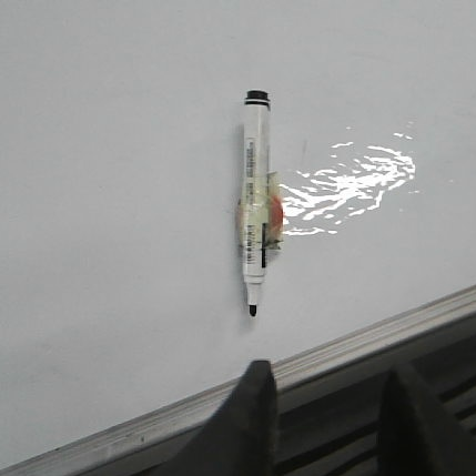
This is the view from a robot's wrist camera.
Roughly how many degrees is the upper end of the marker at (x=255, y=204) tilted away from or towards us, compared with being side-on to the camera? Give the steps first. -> Ends: upper (x=258, y=90); lower (x=252, y=315)
Axis, lower to upper (right, down, forward): x=0.02, y=-1.00, z=-0.06
Result: 0°
